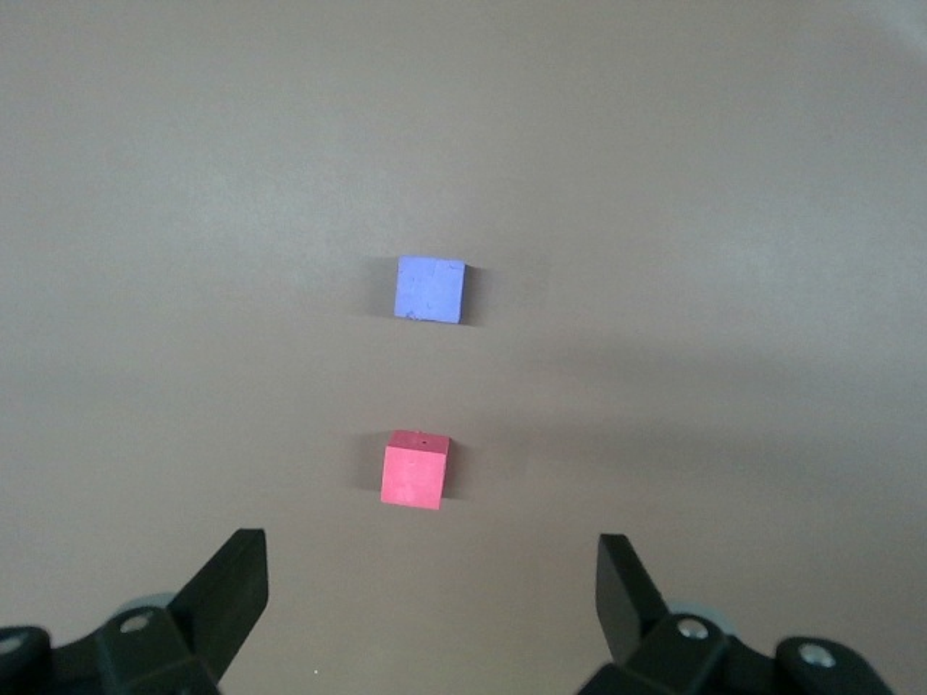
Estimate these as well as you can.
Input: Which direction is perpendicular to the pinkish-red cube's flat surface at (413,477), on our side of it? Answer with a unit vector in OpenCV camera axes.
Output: (-0.03, 0.10, -0.99)
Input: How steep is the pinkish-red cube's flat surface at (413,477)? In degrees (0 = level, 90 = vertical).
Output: 1°
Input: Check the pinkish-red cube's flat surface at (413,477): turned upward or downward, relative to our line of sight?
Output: down
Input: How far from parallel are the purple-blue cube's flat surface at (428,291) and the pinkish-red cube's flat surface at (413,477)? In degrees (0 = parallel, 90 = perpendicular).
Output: 3°
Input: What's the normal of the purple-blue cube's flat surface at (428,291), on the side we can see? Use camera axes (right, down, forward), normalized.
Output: (0.02, 0.12, -0.99)
